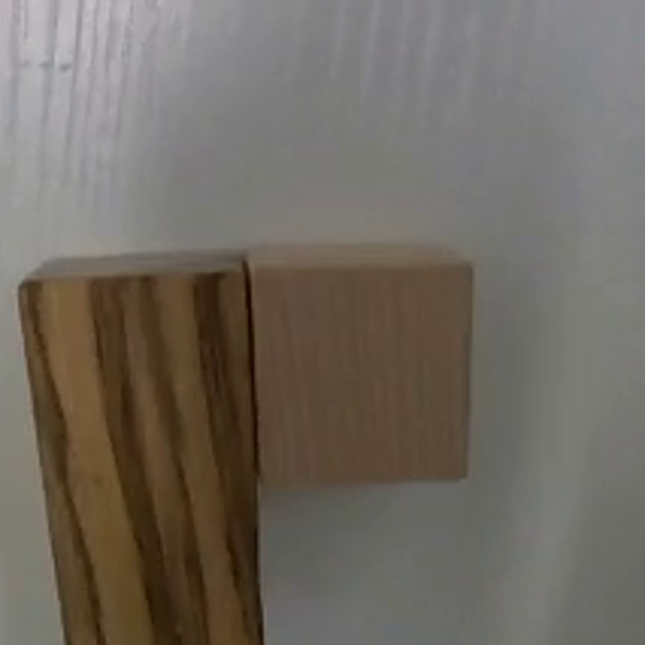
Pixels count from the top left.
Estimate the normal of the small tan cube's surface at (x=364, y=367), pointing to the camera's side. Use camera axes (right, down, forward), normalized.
x=0.07, y=0.14, z=-0.99
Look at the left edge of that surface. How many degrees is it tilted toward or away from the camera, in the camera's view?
6 degrees toward the camera.
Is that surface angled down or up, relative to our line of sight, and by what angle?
10 degrees down.
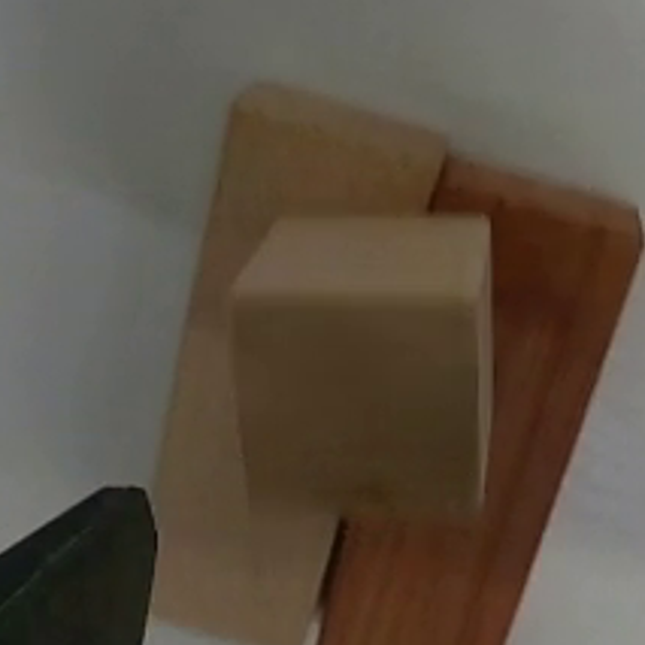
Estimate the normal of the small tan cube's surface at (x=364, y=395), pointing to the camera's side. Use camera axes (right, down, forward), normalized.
x=-0.15, y=0.38, z=-0.91
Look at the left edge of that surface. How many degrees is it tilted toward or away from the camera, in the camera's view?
8 degrees away from the camera.
